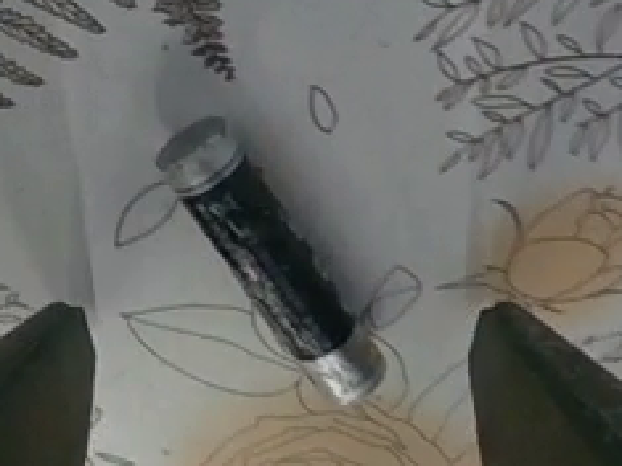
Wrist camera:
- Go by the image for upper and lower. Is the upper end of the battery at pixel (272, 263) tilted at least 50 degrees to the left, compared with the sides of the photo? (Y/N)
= N
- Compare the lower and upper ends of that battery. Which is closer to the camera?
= Upper
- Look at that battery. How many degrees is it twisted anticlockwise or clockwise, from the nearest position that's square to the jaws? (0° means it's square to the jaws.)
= Anticlockwise by 31 degrees
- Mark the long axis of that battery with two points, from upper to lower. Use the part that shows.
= (180, 130) and (365, 397)
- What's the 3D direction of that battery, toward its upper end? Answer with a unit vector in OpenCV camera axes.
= [-0.49, -0.73, -0.47]
